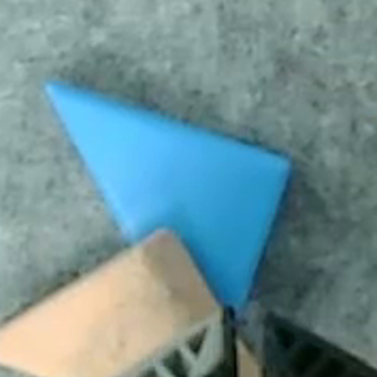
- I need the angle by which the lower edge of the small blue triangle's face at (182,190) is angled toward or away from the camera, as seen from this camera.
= 4 deg away.
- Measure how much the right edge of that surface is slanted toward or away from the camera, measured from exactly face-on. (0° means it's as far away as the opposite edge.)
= 8 deg toward.
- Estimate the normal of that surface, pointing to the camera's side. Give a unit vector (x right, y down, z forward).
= (-0.13, 0.06, -0.99)
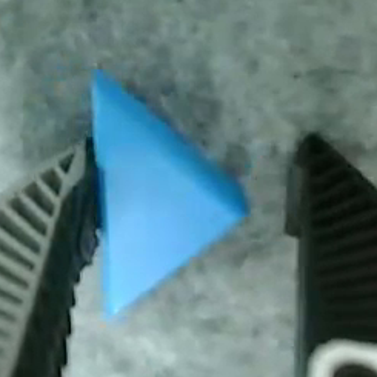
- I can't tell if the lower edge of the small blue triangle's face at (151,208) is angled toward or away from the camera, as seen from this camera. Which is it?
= Away.
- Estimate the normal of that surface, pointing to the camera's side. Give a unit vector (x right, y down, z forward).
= (0.02, 0.45, -0.89)
